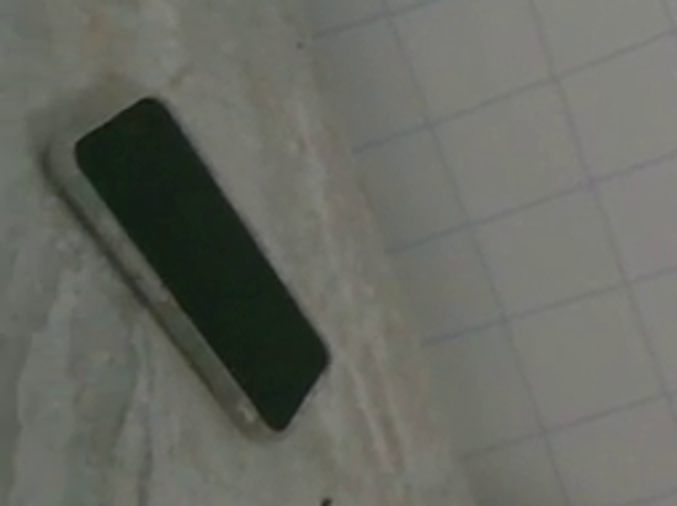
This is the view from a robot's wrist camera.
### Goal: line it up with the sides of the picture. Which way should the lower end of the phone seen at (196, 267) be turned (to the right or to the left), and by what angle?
turn it to the left by 34°

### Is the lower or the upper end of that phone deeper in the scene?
the lower end

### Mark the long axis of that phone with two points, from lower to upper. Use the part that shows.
(299, 422) and (82, 97)

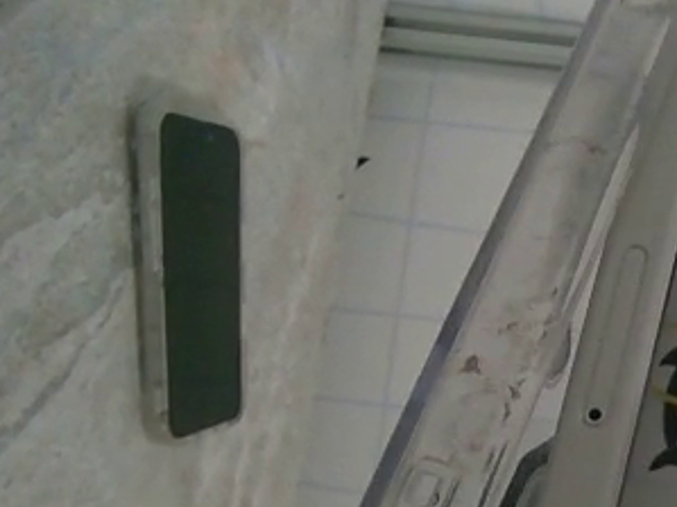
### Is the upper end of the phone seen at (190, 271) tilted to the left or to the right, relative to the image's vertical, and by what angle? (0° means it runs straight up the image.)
to the left by 3°

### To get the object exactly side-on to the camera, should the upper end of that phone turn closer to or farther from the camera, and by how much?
turn it farther from the camera by 7°

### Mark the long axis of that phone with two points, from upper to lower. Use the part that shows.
(180, 92) and (200, 437)

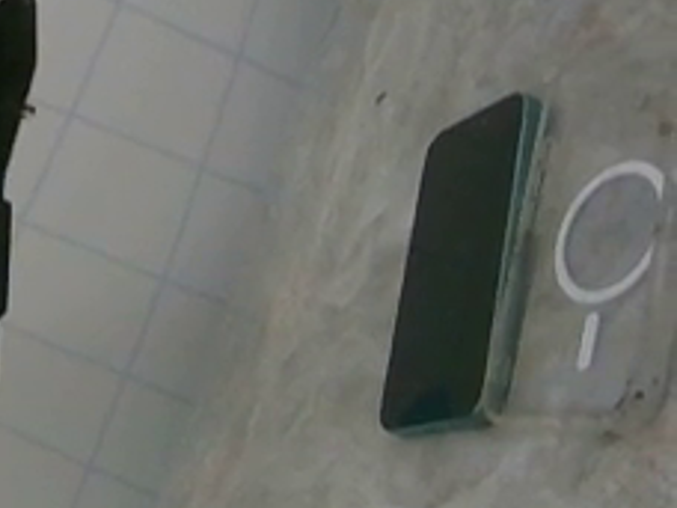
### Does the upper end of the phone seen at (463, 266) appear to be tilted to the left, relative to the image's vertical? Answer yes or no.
no

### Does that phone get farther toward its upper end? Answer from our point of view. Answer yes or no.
yes

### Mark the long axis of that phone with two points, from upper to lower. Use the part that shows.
(491, 89) and (433, 445)

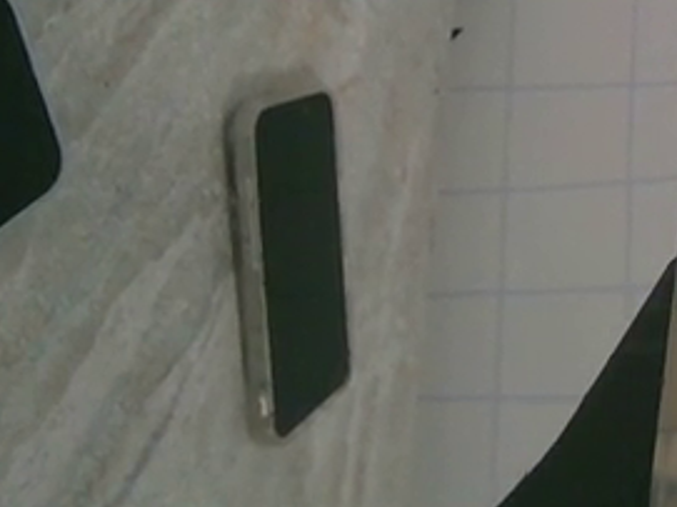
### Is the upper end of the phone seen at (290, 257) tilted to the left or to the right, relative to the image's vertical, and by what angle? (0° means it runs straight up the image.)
to the left by 4°

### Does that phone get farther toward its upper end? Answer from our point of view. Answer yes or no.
no

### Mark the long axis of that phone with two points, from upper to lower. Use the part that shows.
(280, 93) and (302, 432)

